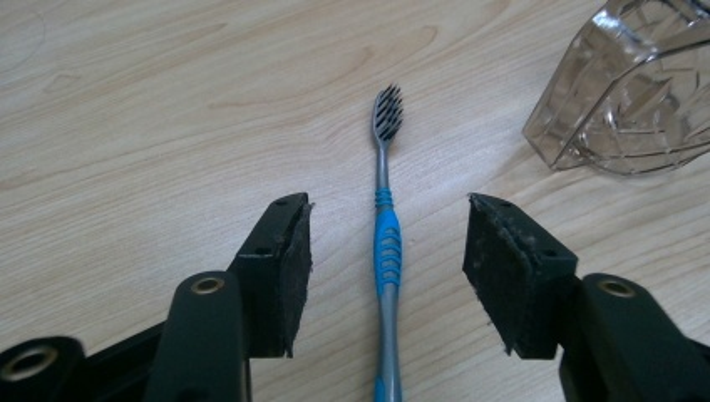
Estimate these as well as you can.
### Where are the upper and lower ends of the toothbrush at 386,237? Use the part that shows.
382,86 and 390,401

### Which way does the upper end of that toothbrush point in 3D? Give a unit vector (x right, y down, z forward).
x=0.01, y=-0.91, z=0.41

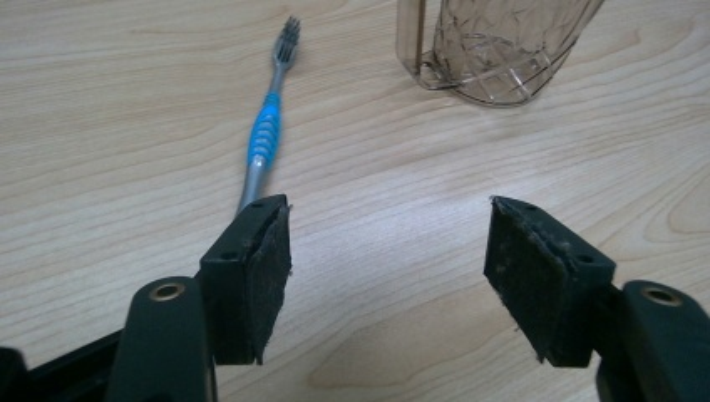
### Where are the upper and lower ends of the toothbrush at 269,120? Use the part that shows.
293,17 and 247,215

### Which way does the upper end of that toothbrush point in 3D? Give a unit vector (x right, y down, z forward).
x=0.03, y=-0.82, z=0.57

